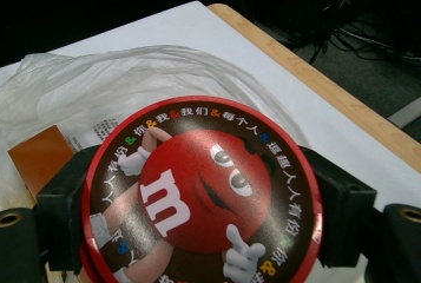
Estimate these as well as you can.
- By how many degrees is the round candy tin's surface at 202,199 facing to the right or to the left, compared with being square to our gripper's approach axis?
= 4° left
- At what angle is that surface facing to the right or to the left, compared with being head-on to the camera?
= 4° right
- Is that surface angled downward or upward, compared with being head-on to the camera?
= up
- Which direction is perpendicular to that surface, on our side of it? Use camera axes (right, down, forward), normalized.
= x=0.10, y=-0.39, z=-0.91
